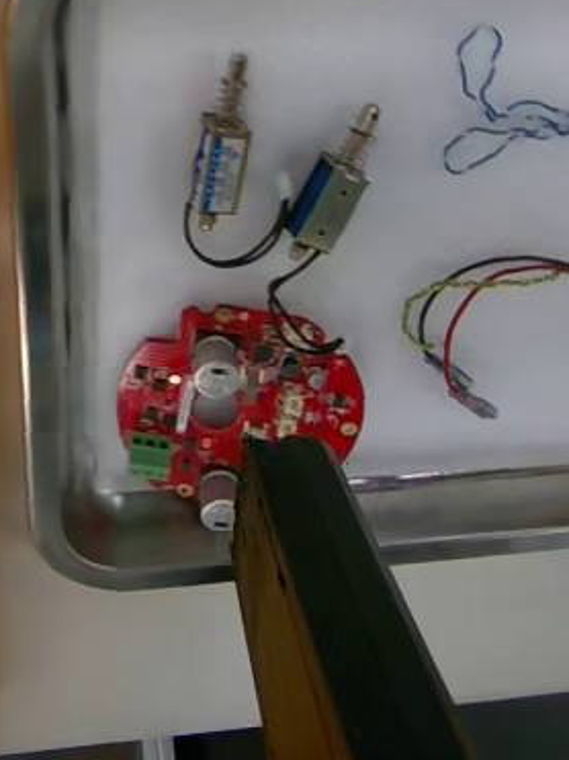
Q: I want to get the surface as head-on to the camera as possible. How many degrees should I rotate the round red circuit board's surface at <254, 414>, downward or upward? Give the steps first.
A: Normal (right, down, forward): [0.15, 0.61, -0.78]
Result: turn it 40 degrees upward
